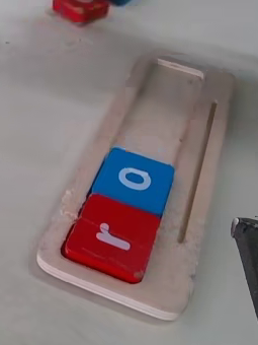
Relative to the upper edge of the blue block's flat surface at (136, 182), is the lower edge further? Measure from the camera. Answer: Nope.
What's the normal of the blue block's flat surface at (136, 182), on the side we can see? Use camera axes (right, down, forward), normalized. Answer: x=0.23, y=-0.67, z=-0.71
